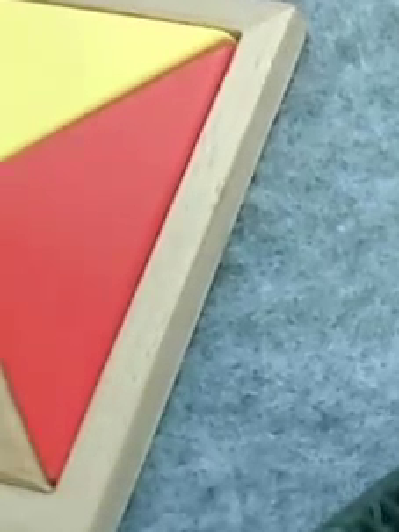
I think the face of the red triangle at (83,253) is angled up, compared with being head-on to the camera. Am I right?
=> yes
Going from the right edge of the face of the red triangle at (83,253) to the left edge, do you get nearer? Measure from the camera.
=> no
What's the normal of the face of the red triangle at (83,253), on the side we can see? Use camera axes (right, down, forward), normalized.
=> x=-0.42, y=-0.32, z=-0.85
